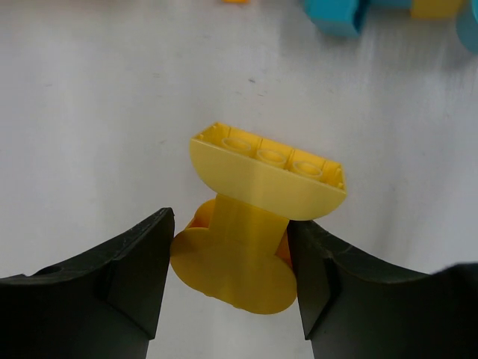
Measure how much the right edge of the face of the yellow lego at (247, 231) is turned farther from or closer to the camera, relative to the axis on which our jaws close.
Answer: Closer to the camera by 14°
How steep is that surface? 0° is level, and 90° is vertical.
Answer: 8°
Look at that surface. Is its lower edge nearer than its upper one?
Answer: No
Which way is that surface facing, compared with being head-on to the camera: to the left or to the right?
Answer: To the left
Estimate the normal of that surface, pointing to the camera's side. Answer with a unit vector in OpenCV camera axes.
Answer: x=-0.26, y=0.41, z=-0.88
